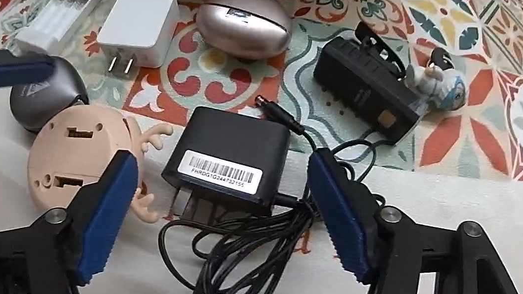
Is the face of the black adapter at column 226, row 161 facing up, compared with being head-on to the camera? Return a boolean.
True
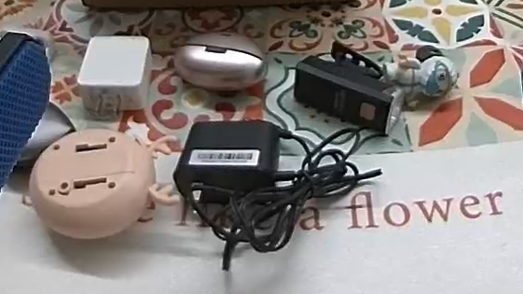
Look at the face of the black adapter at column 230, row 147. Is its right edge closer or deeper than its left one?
Closer.
